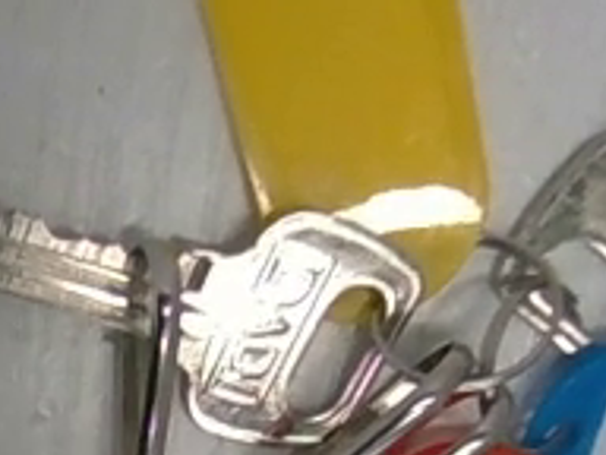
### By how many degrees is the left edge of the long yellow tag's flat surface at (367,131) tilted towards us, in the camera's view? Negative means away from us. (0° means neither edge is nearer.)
16

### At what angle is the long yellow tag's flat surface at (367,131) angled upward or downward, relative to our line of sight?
3 degrees downward

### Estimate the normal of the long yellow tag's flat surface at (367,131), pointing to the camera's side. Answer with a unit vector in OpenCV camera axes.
[0.24, 0.10, -0.97]

